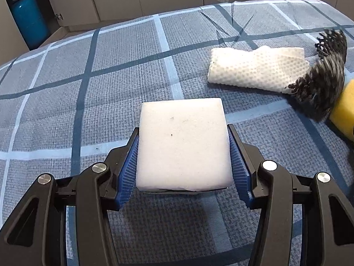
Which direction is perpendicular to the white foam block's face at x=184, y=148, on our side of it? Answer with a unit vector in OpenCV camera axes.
[-0.04, -0.43, -0.90]
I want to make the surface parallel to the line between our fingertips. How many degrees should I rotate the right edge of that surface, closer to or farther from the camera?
turn it 2° farther from the camera
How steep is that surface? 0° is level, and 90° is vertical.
7°
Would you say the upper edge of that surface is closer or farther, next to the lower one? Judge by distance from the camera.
farther
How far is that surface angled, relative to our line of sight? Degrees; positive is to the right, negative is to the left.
-1
